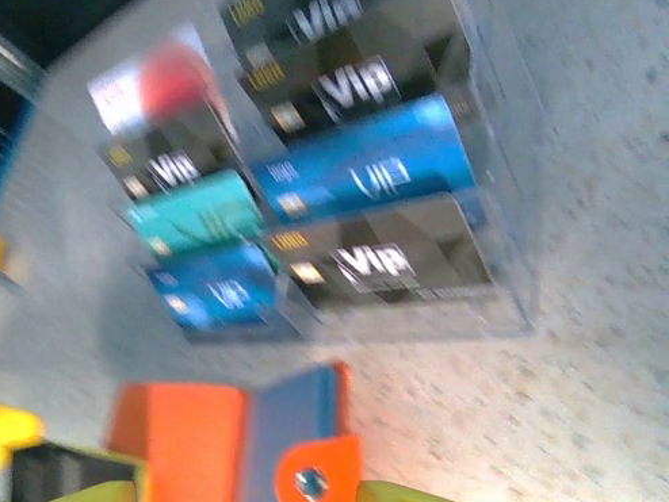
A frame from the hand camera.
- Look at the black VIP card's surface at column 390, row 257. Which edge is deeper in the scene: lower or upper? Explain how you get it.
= Normal (right, down, forward): (-0.29, 0.71, -0.64)
Result: lower
